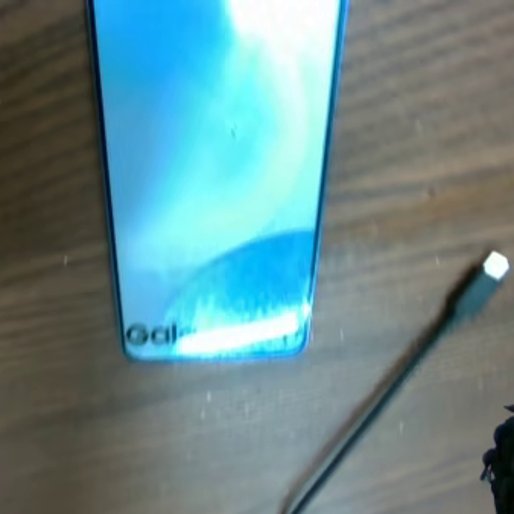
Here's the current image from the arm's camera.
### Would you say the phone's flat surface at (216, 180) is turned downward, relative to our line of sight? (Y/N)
Y

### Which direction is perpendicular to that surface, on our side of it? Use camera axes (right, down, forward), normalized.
[0.14, 0.44, -0.89]

